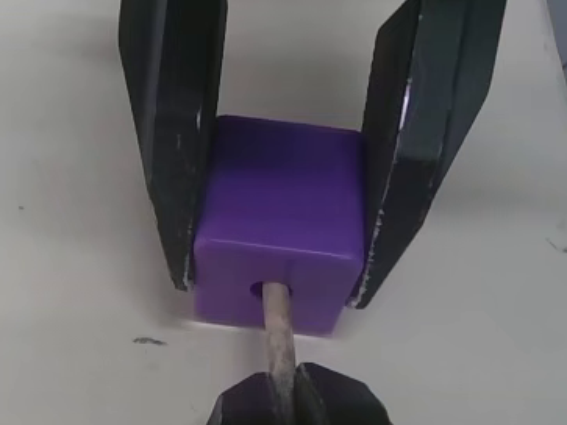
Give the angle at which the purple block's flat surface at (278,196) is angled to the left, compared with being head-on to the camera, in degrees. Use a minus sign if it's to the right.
-8
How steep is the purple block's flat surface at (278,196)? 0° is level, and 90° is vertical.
2 deg
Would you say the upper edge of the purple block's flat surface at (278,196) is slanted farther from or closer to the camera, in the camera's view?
farther from the camera
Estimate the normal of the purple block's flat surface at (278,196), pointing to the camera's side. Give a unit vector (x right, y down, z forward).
[0.12, -0.60, -0.79]
